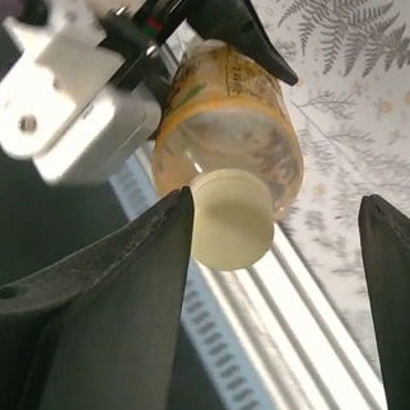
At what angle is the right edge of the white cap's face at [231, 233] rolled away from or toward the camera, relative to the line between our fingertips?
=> away by 6 degrees
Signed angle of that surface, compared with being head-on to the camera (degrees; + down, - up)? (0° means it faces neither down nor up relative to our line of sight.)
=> 25
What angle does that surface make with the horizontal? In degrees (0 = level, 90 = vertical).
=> 37 degrees
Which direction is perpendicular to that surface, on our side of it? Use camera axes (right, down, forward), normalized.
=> [-0.04, 0.37, -0.93]
